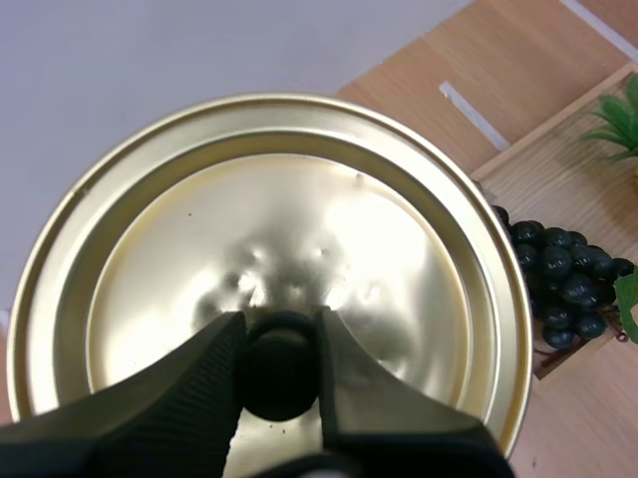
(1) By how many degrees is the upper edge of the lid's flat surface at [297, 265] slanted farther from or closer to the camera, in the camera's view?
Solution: 1 degree farther.
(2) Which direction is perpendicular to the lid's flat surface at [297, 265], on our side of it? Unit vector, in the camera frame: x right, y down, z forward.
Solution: (0.04, -0.09, -0.99)
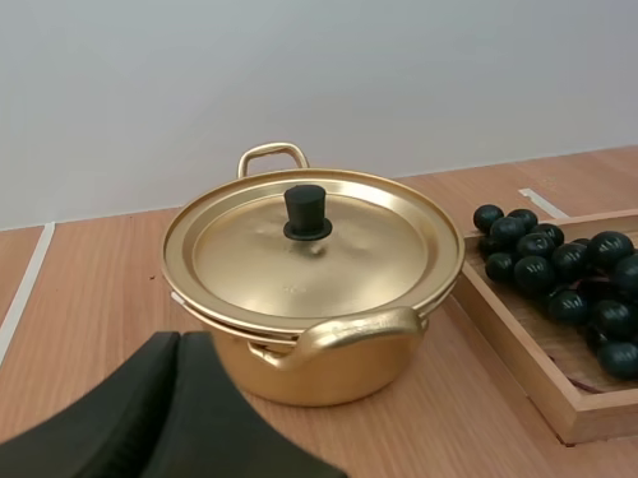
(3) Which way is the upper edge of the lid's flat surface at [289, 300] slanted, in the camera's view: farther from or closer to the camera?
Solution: Farther.
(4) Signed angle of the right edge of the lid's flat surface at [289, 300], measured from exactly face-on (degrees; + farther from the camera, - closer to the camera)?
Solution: -4
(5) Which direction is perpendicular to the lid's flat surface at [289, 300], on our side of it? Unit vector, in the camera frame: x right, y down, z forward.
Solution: (-0.02, -0.85, -0.53)
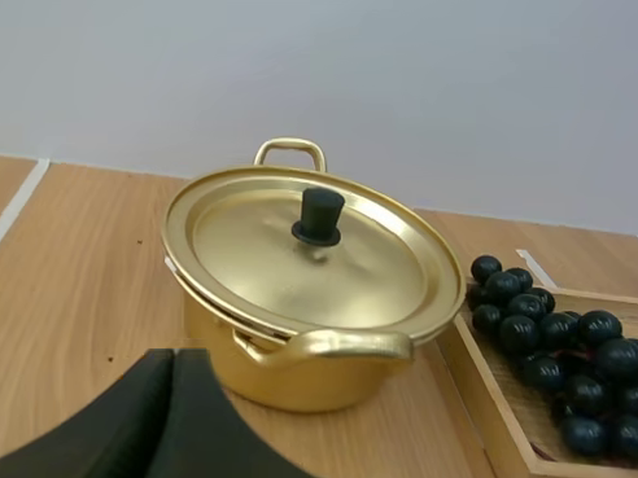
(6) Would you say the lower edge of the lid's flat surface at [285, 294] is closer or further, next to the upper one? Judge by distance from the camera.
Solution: Closer.
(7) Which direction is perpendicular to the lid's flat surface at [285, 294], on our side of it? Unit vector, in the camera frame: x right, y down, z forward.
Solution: (0.23, -0.83, -0.50)
